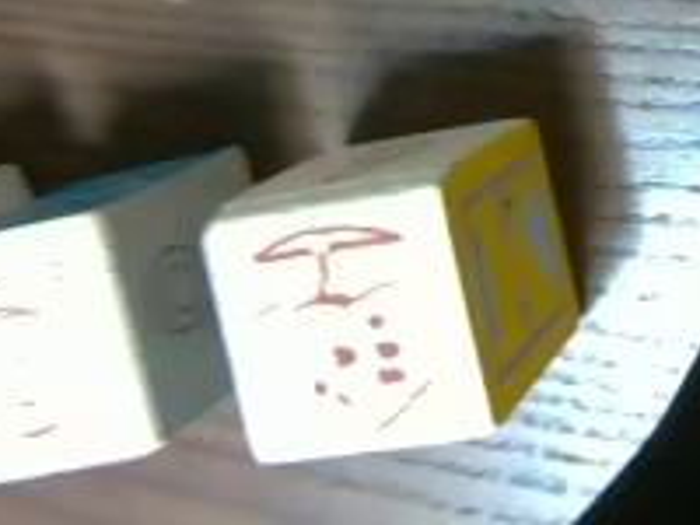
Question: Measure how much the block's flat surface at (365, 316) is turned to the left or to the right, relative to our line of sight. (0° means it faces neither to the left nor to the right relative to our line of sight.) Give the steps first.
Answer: Normal (right, down, forward): (-0.51, 0.34, -0.79)
Result: left by 32 degrees

